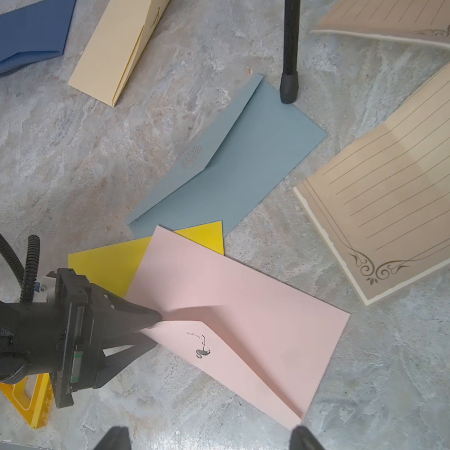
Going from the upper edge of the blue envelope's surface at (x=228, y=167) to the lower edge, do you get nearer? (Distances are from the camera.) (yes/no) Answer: yes
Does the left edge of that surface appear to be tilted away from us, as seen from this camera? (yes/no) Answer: yes
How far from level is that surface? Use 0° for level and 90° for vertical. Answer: 0 degrees
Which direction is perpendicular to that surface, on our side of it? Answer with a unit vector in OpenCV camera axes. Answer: (-0.31, -0.29, -0.91)
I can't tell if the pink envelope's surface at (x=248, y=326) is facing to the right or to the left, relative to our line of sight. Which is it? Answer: to the left
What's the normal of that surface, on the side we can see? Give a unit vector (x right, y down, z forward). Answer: (-0.30, -0.29, -0.91)
